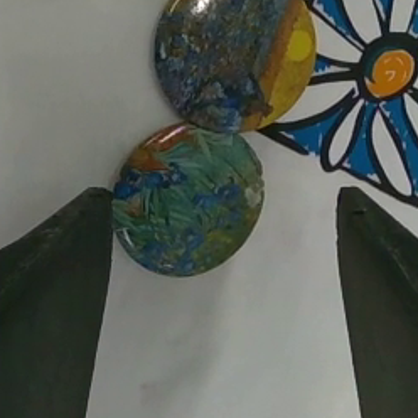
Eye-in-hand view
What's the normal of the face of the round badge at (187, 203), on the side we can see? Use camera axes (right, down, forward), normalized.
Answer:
x=0.39, y=0.33, z=-0.86
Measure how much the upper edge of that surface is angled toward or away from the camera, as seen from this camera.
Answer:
Toward by 20 deg.
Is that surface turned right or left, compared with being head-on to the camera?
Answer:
Right.
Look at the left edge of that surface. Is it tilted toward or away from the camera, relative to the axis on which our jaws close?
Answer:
Toward.
